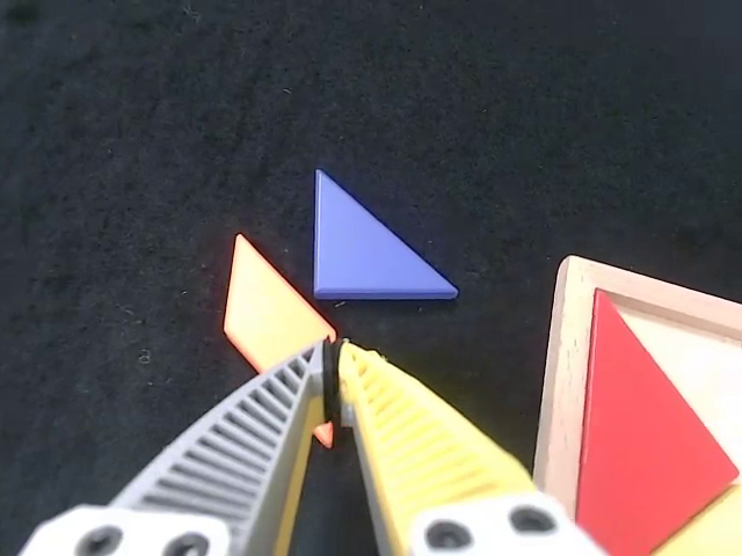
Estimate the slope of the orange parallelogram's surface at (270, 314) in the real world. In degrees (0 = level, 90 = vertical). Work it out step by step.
Normal (right, down, forward): [0.00, -0.35, -0.94]
Up: [0.07, -0.37, -0.93]
Result: 4°.
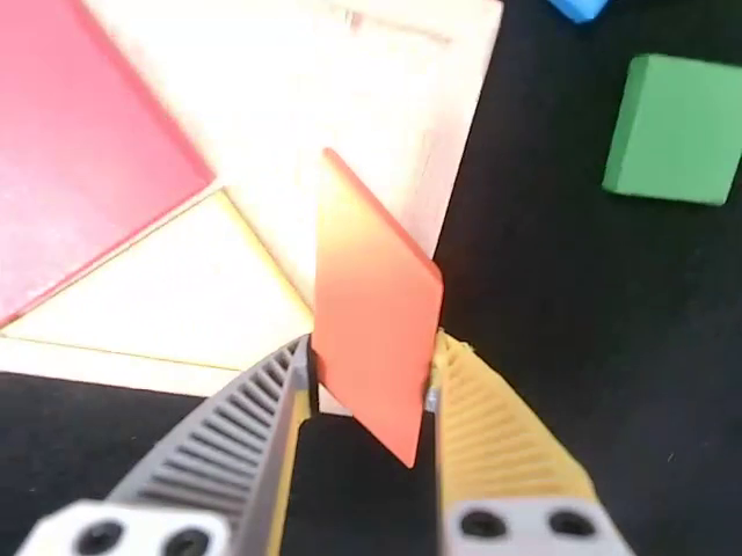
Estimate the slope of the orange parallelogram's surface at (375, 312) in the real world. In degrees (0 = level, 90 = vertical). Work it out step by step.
Normal (right, down, forward): [-0.41, 0.35, -0.84]
Up: [0.14, 0.33, -0.93]
Result: 32°.
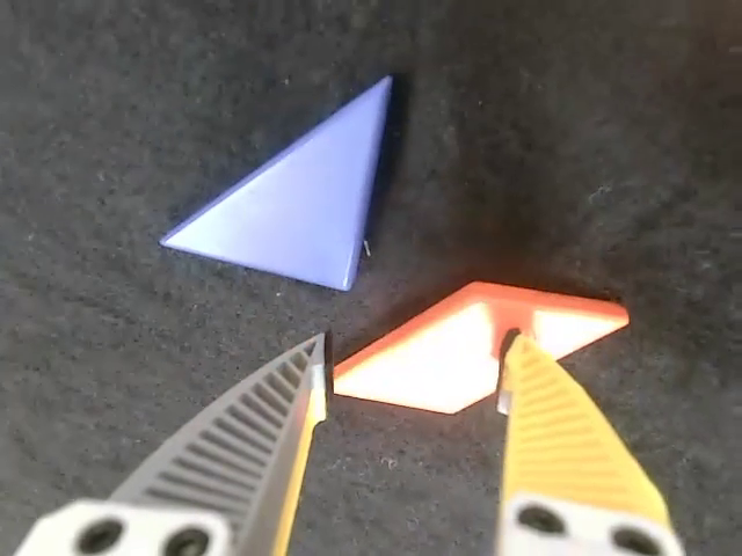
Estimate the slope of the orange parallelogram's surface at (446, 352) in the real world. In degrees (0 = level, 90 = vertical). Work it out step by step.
Normal (right, down, forward): [-0.11, 0.51, -0.85]
Up: [-0.20, 0.41, -0.89]
Result: 8°.
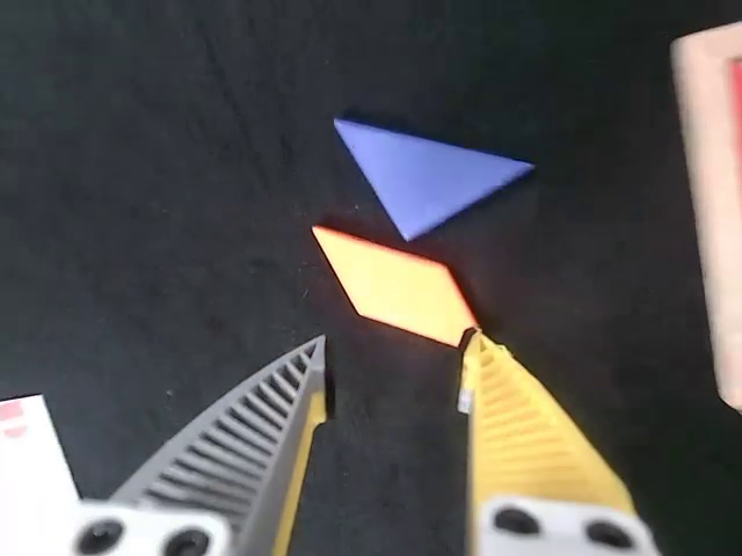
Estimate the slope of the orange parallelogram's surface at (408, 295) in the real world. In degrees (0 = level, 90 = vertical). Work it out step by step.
Normal (right, down, forward): [-0.15, 0.30, -0.94]
Up: [-0.14, 0.22, -0.97]
Result: 5°.
